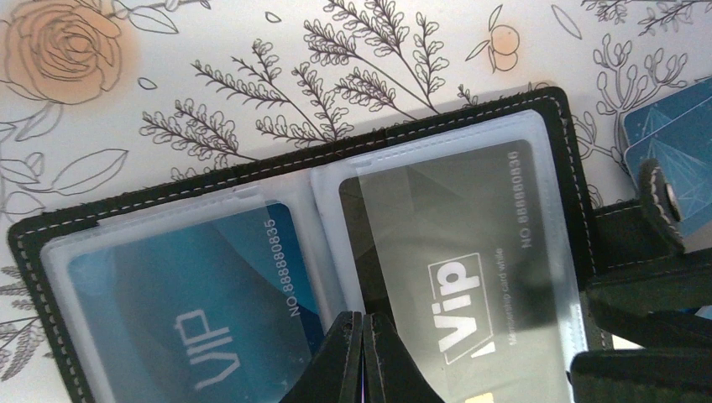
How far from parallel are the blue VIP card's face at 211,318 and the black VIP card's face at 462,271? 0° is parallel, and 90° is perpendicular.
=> 0 deg
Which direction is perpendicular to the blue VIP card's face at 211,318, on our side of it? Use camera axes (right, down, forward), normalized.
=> x=0.10, y=0.05, z=-0.99
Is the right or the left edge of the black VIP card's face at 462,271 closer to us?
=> The left edge
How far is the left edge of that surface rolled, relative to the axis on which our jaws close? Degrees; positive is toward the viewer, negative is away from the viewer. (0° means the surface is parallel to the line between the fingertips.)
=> 7
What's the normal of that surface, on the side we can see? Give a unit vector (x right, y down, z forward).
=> x=0.10, y=0.05, z=-0.99
